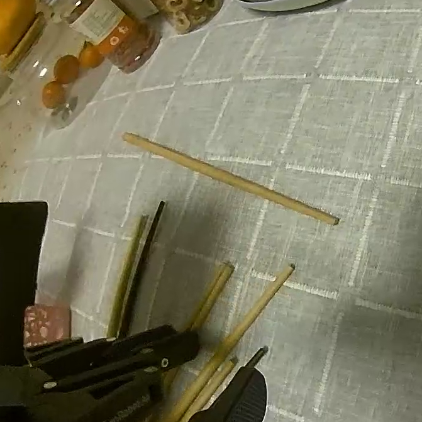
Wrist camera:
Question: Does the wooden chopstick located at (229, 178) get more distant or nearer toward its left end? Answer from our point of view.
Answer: more distant

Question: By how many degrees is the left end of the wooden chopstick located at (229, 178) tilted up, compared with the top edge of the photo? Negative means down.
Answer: 22

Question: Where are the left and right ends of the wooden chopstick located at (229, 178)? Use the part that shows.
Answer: (122, 135) and (338, 223)

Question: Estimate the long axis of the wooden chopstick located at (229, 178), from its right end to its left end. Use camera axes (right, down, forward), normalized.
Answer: [-0.67, -0.33, 0.67]

